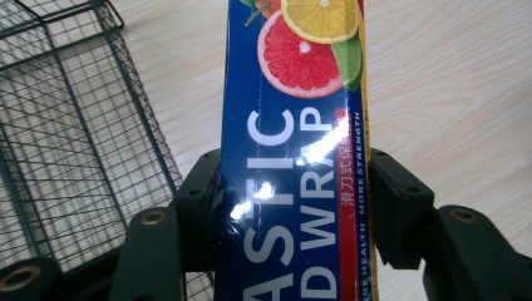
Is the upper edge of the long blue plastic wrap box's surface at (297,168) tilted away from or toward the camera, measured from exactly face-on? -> Away.
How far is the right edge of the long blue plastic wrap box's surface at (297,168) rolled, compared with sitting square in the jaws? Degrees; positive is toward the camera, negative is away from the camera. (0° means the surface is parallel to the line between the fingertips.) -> 3
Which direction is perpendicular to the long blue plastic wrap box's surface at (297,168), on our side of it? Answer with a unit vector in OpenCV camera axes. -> x=-0.05, y=-0.21, z=-0.98
